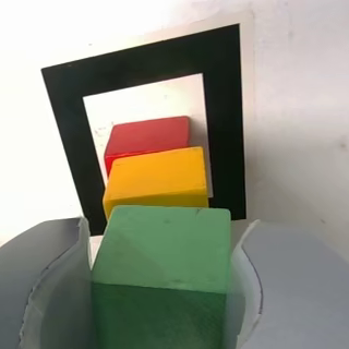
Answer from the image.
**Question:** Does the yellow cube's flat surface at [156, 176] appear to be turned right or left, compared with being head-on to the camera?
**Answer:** Left.

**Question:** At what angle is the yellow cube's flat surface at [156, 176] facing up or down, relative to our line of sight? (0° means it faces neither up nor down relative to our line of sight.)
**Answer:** 62 degrees up.

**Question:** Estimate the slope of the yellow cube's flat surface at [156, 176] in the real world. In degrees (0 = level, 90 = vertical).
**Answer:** 89 degrees.

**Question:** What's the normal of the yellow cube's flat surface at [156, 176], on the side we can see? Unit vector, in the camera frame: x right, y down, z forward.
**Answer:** (-0.14, -0.87, -0.47)

